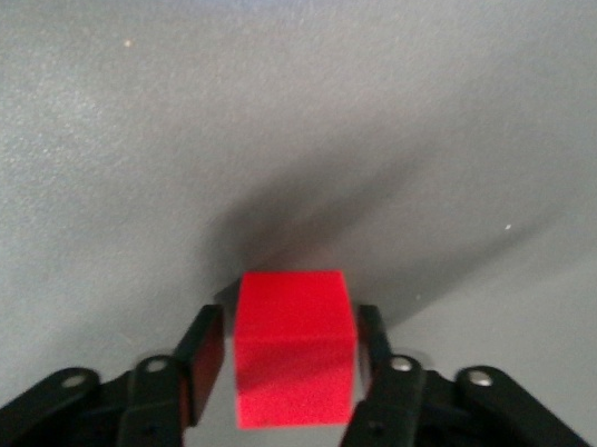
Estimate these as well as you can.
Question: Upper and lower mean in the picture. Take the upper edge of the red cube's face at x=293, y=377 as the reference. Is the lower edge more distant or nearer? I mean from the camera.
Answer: more distant

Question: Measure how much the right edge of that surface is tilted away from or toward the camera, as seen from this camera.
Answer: 1 degree away

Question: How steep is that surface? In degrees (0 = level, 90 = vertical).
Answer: 3 degrees

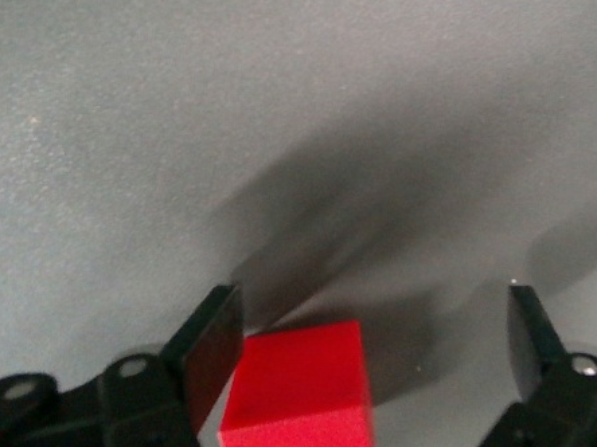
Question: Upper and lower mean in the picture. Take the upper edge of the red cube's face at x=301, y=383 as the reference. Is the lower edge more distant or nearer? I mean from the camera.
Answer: nearer

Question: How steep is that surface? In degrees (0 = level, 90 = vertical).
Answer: 87 degrees

